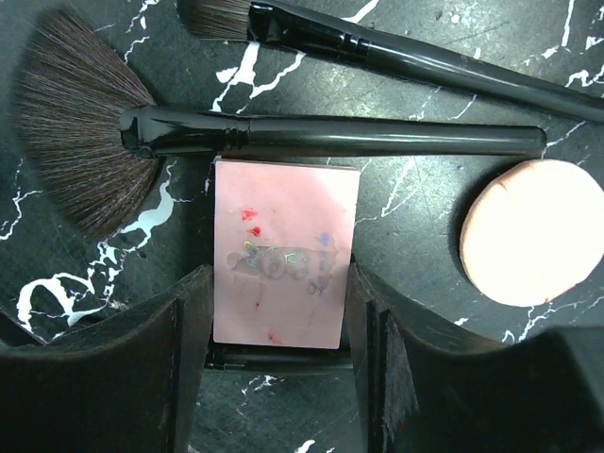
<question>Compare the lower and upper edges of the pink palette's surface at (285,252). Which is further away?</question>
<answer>lower</answer>
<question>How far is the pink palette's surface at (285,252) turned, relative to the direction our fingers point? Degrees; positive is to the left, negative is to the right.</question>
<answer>0</answer>
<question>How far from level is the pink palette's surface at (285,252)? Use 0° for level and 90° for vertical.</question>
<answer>2 degrees</answer>
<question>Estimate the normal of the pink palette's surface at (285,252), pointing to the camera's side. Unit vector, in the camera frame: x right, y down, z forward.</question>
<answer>[0.02, 0.25, -0.97]</answer>
